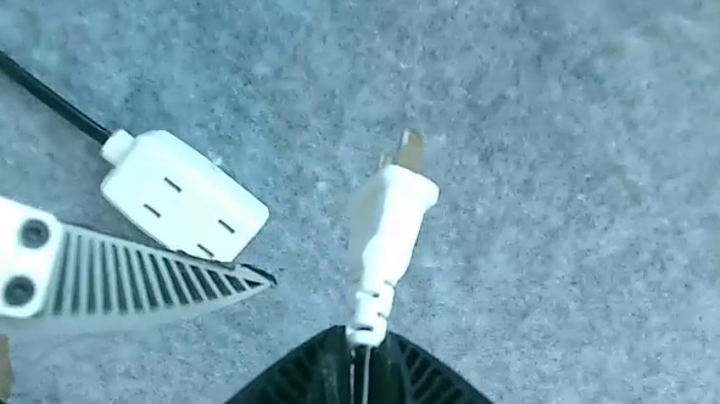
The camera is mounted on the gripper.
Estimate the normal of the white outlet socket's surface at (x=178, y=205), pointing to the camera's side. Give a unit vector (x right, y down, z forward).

(-0.02, 0.16, -0.99)

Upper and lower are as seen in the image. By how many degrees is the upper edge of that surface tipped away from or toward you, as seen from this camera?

10° toward.

